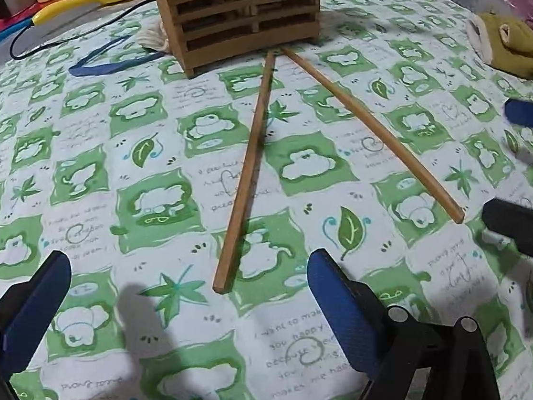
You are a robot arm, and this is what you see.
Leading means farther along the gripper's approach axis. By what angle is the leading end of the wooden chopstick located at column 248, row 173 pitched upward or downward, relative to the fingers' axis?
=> 38 degrees up
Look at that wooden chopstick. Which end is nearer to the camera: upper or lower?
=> lower
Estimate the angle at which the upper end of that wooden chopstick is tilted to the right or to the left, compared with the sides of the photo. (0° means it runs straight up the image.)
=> 12 degrees right
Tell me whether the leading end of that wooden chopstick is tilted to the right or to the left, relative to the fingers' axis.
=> right
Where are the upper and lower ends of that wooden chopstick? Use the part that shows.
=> column 271, row 51 and column 219, row 293
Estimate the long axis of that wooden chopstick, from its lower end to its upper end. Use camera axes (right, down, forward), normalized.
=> [0.14, -0.82, 0.55]
